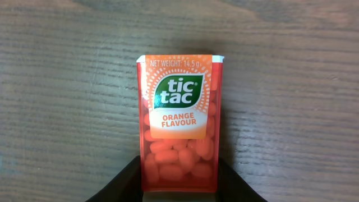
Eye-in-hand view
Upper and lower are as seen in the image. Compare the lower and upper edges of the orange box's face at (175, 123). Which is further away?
The lower edge.
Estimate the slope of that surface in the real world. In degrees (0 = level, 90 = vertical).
3 degrees.
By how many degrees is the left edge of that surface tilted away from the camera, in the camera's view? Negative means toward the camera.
3
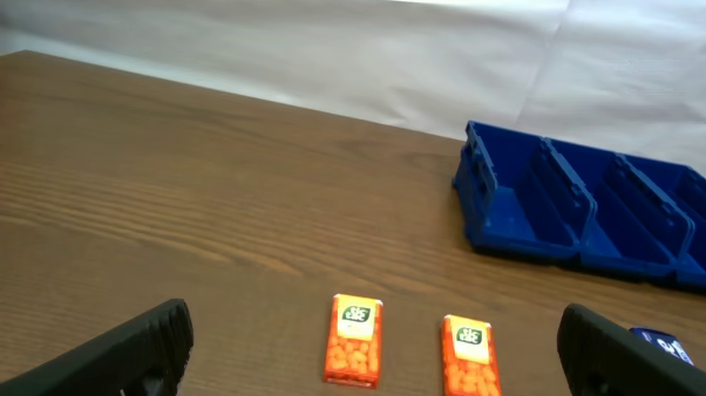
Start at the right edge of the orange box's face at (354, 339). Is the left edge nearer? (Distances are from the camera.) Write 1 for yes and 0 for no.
1
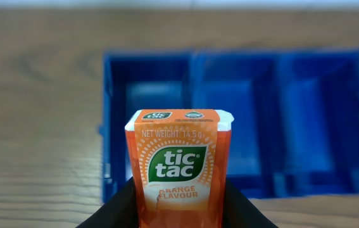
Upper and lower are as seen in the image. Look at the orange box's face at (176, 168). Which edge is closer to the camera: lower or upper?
The upper edge.
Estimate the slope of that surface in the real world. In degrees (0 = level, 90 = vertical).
27 degrees.
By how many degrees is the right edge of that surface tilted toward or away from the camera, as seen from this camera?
0 degrees.
